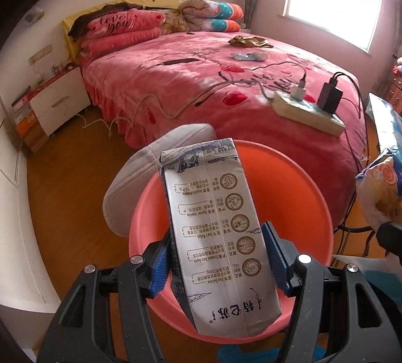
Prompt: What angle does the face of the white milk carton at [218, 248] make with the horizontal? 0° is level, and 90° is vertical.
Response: 10 degrees

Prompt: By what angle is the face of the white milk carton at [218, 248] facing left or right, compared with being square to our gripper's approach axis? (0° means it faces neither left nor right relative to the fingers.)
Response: 6 degrees right

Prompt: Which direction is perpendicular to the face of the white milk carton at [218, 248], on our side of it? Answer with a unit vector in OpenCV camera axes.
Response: [0.00, -0.41, -0.91]

